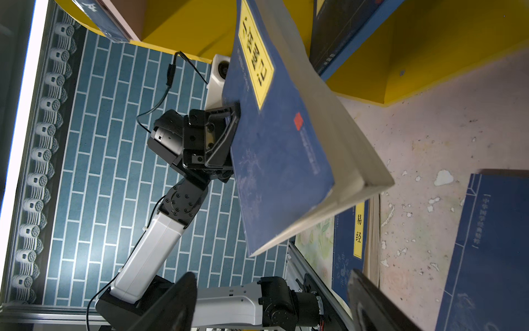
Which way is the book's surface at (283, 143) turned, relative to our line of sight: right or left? Left
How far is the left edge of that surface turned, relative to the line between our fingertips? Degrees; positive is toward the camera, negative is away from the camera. -66
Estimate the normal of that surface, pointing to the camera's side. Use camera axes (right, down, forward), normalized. [-0.92, 0.00, -0.39]
